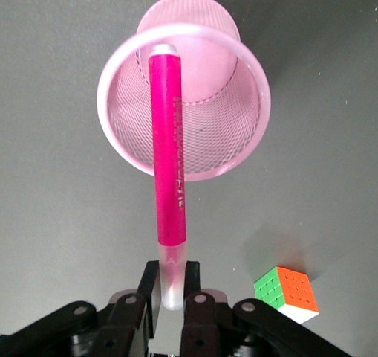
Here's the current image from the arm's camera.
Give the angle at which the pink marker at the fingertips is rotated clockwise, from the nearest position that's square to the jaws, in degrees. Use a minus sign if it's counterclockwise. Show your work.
Ends: lower [175, 309]; upper [163, 44]
Axis, upper to lower (right, down, forward): x=0.03, y=0.97, z=0.24
Fingers: x=0.01, y=-0.08, z=1.00
Result: 0

